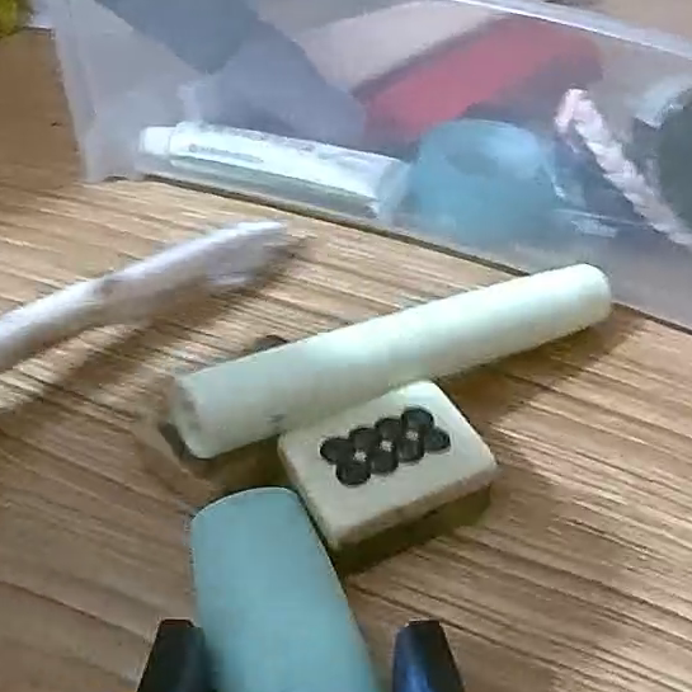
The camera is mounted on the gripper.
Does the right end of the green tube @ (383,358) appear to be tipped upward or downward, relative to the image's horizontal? upward
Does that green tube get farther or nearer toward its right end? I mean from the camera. farther
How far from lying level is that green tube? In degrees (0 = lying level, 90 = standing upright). 8 degrees
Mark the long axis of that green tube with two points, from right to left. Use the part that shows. (609,286) and (157,434)
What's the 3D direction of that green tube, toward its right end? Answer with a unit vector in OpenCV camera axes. (0.83, -0.26, 0.50)
